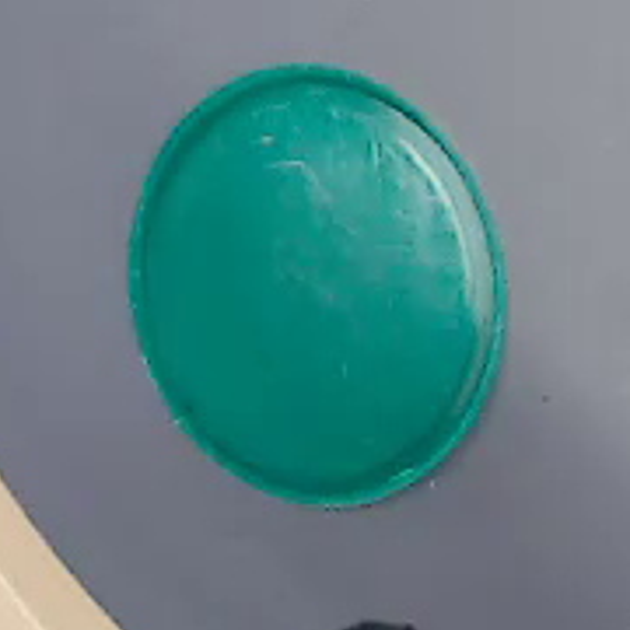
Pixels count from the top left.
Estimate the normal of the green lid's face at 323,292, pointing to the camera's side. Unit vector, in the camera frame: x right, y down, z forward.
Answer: (-0.41, 0.03, -0.91)
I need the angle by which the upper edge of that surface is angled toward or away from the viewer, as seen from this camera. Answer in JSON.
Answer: {"direction": "none", "degrees": 0}
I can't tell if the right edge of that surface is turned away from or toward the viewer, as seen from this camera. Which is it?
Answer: toward
